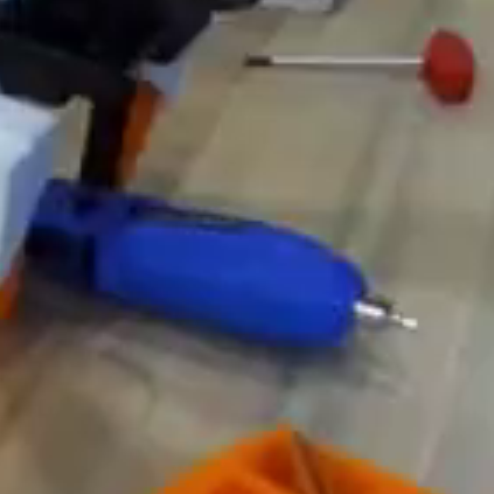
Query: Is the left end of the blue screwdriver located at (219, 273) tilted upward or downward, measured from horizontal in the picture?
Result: Upward.
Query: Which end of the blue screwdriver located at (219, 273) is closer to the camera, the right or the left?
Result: The right end.
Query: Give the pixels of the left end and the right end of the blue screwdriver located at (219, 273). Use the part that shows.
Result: (31, 220) and (414, 328)
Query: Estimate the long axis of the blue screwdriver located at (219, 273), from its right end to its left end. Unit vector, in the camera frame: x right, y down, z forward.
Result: x=-0.93, y=-0.27, z=0.25
